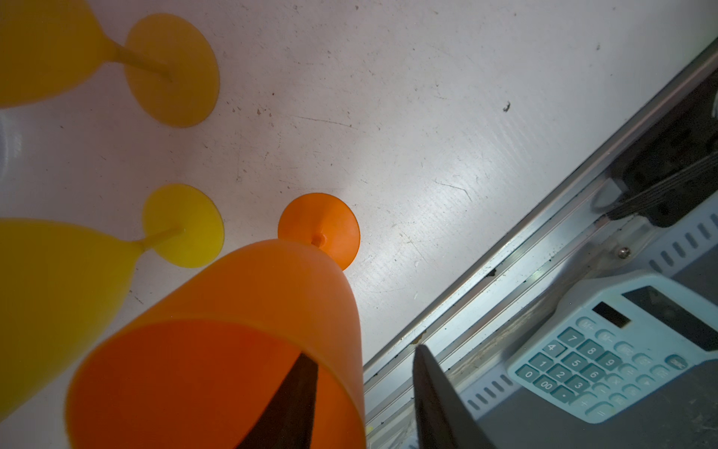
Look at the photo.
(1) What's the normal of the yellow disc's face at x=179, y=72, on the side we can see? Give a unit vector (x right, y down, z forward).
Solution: [-0.04, 0.28, -0.96]
